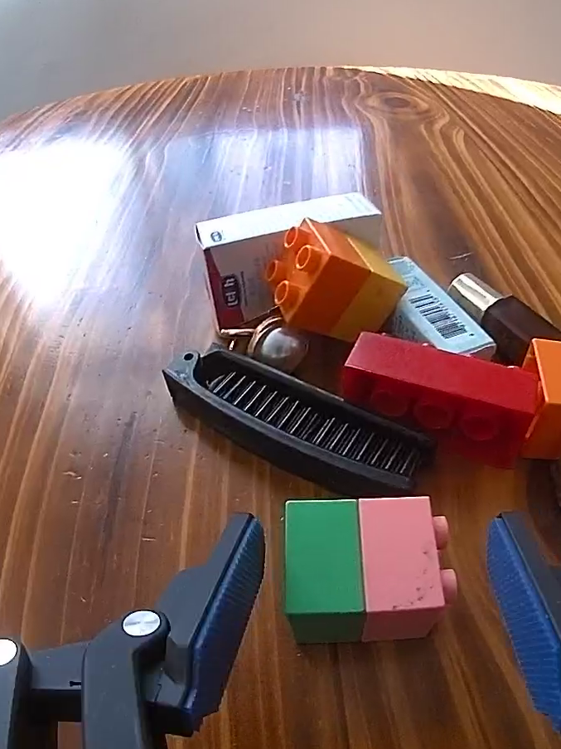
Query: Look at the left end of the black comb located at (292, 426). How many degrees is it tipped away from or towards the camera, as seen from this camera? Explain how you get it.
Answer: Ends: left (167, 363); right (419, 486)
Axis, right to left (right, down, forward): [-0.82, -0.37, 0.44]
Result: 25 degrees away from the camera
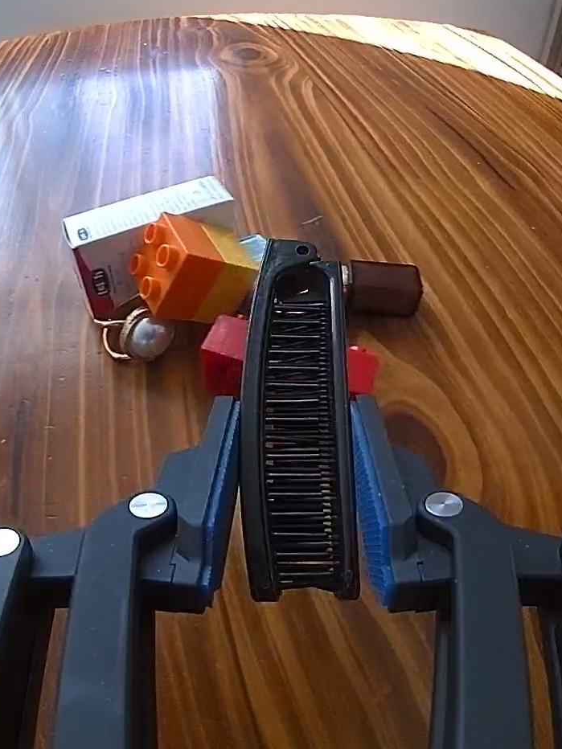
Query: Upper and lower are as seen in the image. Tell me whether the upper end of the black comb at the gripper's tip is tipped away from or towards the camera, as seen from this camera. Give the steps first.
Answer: Ends: upper (296, 239); lower (297, 601)
Axis, lower to upper (right, down, forward): [0.02, -0.88, 0.48]
Result: away from the camera
